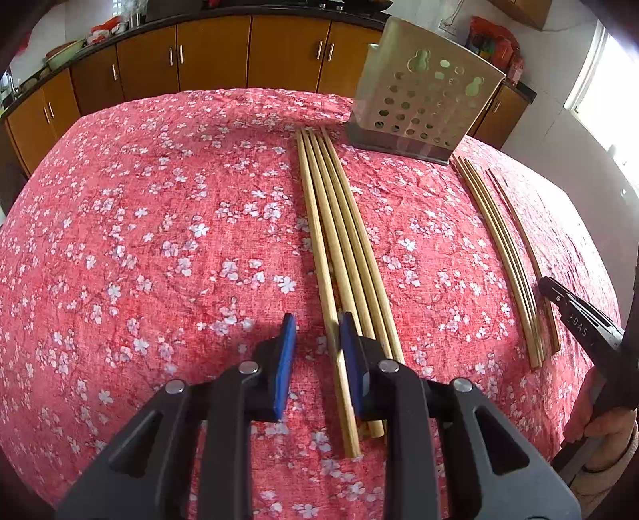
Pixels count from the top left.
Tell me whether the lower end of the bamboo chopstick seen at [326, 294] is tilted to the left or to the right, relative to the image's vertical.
right
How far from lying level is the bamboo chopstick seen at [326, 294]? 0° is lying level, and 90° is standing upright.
0°
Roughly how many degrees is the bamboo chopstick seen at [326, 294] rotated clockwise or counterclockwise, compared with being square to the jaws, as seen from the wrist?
CCW by 11°
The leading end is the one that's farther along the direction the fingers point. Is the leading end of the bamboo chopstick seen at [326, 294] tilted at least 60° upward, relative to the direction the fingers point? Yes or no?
no
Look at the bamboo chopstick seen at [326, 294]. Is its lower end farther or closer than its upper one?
closer
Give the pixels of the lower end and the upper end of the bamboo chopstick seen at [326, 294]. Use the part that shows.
[353, 457] and [298, 130]
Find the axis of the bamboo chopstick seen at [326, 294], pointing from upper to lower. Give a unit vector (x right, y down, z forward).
[0.14, 0.86, -0.48]
